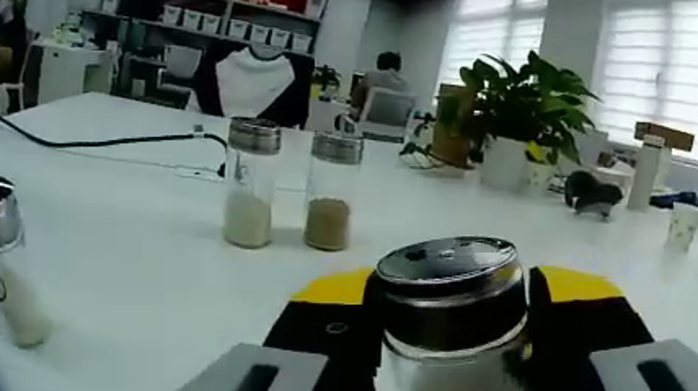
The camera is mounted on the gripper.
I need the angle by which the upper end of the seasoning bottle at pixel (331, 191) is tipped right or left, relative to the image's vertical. right by 7 deg
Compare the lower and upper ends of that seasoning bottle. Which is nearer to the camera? upper
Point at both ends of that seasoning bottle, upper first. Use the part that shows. (340, 132) and (325, 250)
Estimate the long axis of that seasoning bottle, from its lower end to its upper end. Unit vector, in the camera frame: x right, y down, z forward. (0.15, -0.94, -0.30)
